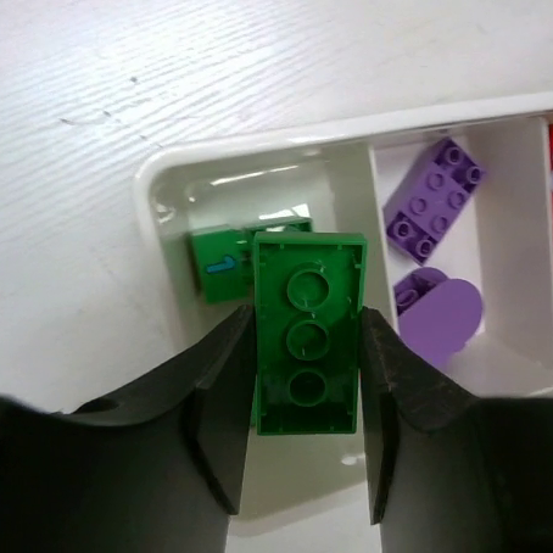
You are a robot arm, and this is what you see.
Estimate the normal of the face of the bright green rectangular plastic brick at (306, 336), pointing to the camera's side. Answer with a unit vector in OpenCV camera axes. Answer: x=-0.02, y=0.30, z=-0.95
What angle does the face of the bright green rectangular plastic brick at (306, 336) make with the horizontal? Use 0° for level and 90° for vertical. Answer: 14 degrees
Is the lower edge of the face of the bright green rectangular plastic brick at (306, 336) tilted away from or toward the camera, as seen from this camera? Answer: Away from the camera
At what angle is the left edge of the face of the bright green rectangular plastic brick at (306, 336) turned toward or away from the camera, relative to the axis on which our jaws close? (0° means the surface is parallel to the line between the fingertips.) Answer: Toward the camera by 5 degrees
